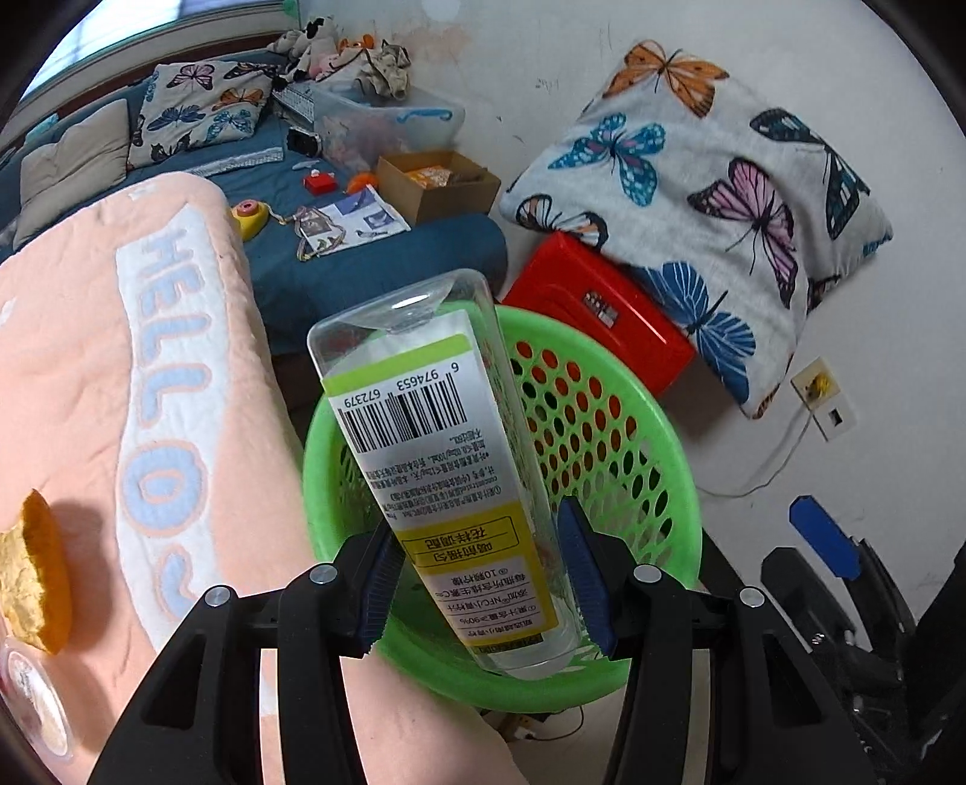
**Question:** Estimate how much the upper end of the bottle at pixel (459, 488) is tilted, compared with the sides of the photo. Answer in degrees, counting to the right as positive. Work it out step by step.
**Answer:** Ends: upper (388, 292); lower (540, 678)
Result: -22

